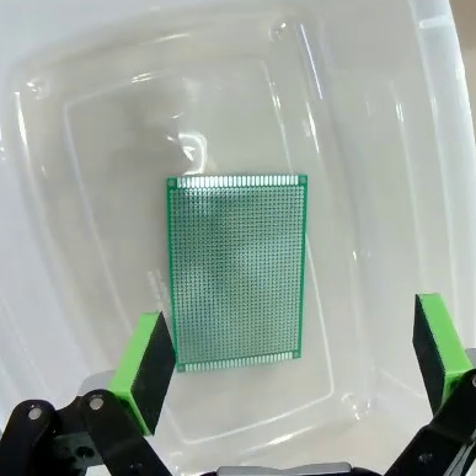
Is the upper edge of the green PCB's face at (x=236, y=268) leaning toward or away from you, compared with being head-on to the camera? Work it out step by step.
Normal (right, down, forward): x=0.19, y=0.28, z=-0.94
Result: toward
